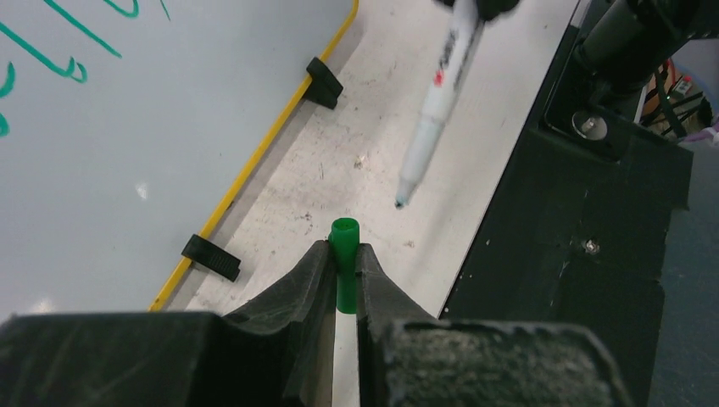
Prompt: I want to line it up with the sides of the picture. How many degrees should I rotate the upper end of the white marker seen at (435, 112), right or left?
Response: turn it left by 20 degrees

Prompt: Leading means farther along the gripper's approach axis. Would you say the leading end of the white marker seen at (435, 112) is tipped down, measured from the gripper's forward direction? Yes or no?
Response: no

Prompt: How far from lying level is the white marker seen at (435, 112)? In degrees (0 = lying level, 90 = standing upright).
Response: 49 degrees

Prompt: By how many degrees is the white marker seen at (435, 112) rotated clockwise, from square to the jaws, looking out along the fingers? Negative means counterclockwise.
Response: 18

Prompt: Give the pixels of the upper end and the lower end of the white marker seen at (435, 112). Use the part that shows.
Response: (476, 0) and (399, 208)

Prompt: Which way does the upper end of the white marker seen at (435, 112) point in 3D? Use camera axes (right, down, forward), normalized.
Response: x=0.28, y=-0.87, z=-0.40

